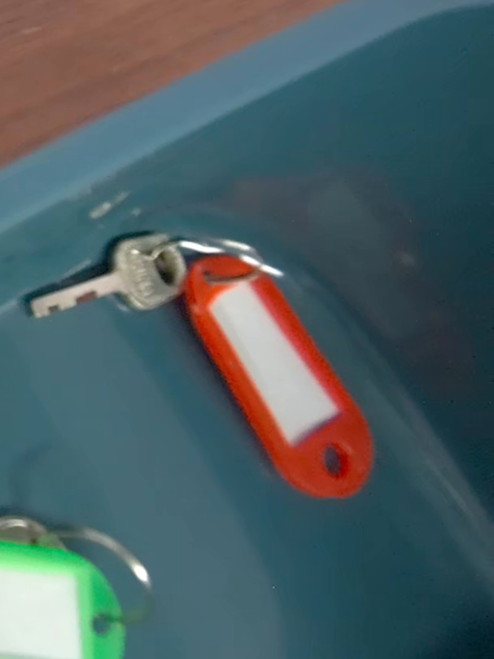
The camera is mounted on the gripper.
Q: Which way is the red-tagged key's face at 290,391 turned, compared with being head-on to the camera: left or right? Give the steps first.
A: Normal (right, down, forward): x=0.64, y=-0.08, z=-0.77
Result: right
